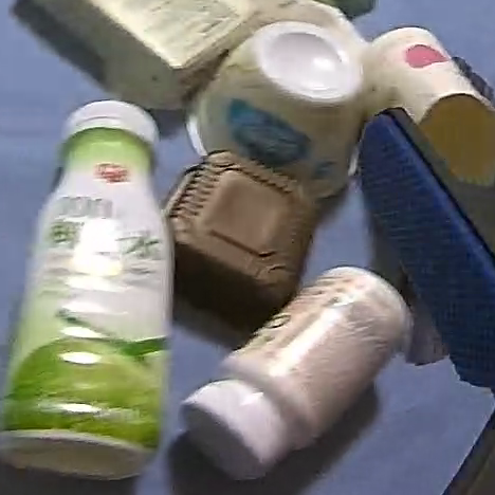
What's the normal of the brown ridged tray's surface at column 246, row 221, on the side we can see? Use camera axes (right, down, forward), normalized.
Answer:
[0.33, -0.47, -0.82]
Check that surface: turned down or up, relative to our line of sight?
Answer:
Up
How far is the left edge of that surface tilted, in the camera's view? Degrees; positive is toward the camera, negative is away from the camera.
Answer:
22
